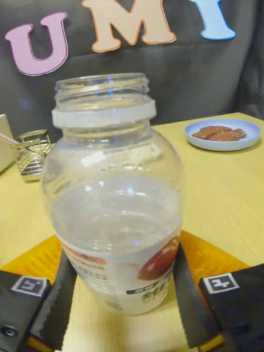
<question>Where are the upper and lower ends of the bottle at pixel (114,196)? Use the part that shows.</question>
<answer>(99,75) and (136,314)</answer>
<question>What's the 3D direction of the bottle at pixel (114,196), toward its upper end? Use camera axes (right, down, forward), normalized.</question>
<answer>[-0.11, -0.97, -0.21]</answer>
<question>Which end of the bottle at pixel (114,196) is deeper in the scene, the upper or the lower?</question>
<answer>The lower end.</answer>
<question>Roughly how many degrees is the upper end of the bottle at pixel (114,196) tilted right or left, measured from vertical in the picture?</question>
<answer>9 deg left.</answer>
